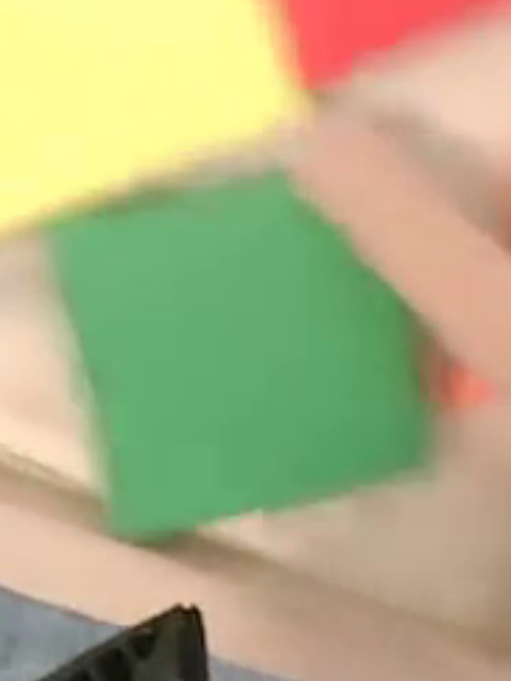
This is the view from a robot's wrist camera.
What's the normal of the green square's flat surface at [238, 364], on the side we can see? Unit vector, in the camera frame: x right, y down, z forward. x=0.01, y=0.26, z=-0.97
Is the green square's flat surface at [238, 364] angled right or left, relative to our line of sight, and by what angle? 0°
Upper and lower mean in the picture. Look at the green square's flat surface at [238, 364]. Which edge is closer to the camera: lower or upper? The upper edge
